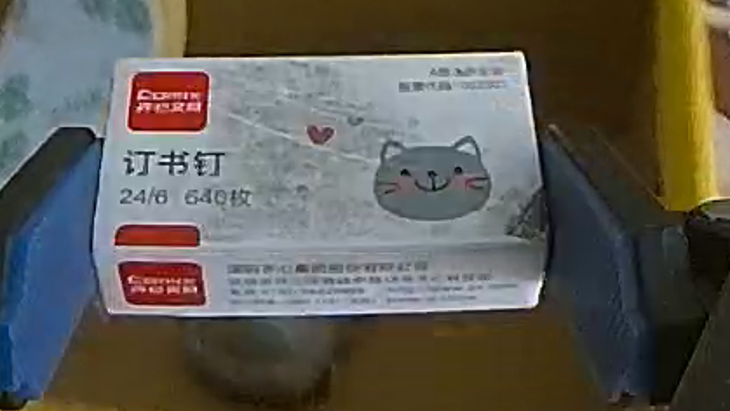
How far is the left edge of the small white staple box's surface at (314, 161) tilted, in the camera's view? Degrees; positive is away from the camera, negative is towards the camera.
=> -3
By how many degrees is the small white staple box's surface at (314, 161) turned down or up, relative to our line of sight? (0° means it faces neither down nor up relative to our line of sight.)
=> 38 deg up
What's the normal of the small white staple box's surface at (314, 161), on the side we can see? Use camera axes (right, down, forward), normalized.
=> [0.07, -0.59, -0.81]
